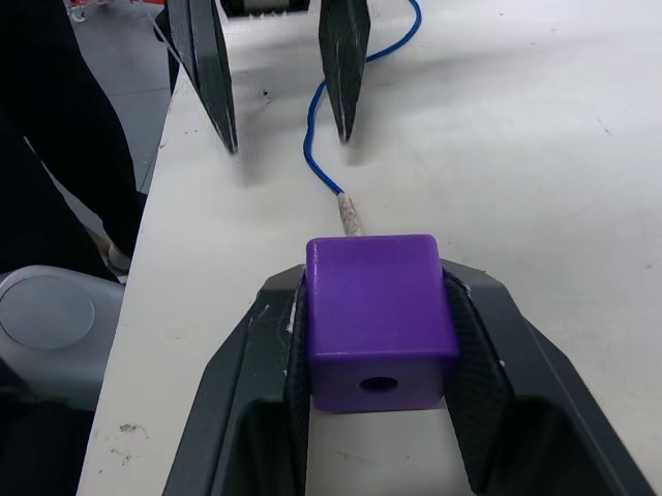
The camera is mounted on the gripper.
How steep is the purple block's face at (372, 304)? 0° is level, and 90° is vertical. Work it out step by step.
Normal (right, down, forward): x=-0.02, y=-0.60, z=-0.80
Up: x=-0.09, y=-0.61, z=-0.79
Result: 4°.
